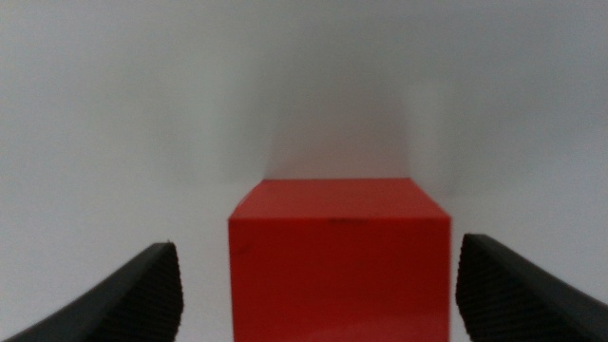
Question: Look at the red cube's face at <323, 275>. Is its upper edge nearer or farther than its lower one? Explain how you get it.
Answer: Normal (right, down, forward): [0.01, 0.10, -1.00]
Result: Nearer.

